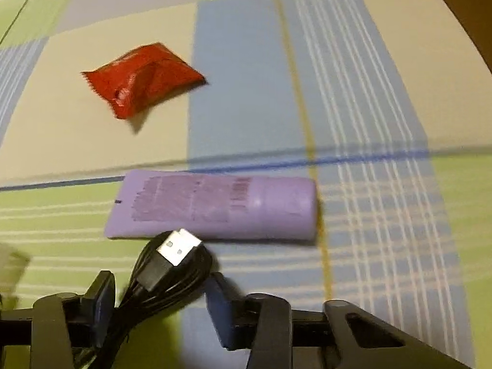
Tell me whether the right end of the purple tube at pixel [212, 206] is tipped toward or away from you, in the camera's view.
Toward

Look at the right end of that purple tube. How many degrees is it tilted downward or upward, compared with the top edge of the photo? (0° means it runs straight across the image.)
3° down

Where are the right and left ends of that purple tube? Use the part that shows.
[318, 212] and [105, 200]

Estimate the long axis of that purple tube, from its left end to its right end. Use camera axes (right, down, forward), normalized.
[0.94, 0.03, -0.34]

